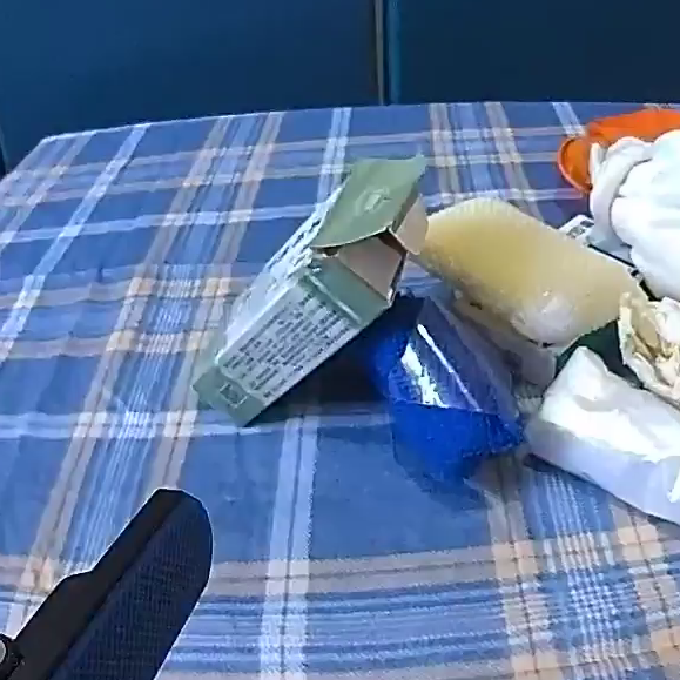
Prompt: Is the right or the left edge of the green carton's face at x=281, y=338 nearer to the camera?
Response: right

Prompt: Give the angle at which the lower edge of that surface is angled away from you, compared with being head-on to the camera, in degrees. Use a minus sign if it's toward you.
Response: 39

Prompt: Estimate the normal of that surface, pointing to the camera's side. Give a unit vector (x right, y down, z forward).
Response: (-0.29, 0.59, -0.76)

